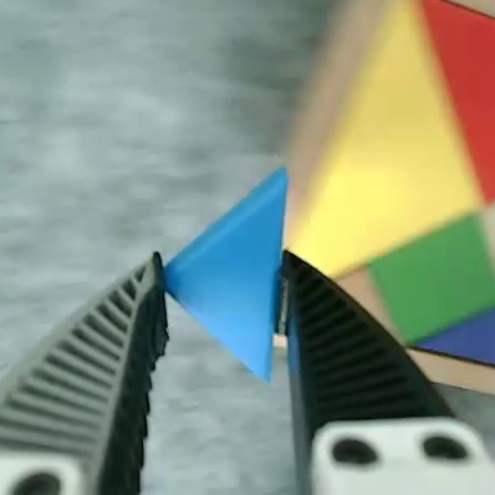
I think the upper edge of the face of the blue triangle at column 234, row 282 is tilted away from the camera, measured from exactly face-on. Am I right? No.
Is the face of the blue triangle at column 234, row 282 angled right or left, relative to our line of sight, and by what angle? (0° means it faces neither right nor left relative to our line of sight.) 7° left.
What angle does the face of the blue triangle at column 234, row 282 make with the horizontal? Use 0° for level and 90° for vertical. 12°.
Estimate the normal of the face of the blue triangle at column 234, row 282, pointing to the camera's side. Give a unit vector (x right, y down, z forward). [-0.09, 0.31, -0.95]
